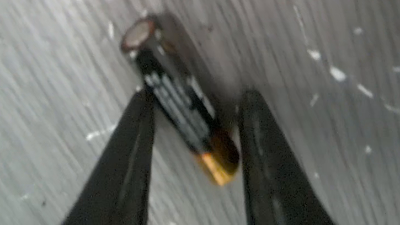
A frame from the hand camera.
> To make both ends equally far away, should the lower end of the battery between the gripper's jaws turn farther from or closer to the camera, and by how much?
turn it 34 degrees closer to the camera
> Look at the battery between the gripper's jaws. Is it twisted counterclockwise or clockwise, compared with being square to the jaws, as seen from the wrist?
CCW
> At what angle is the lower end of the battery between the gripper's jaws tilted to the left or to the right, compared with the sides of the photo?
33 degrees right
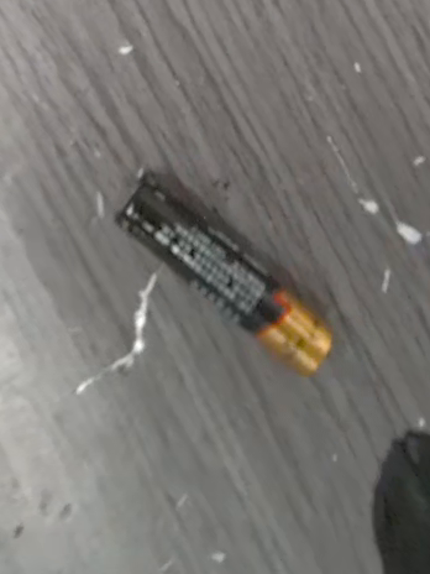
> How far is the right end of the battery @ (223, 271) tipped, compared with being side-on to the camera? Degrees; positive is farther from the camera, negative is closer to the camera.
14
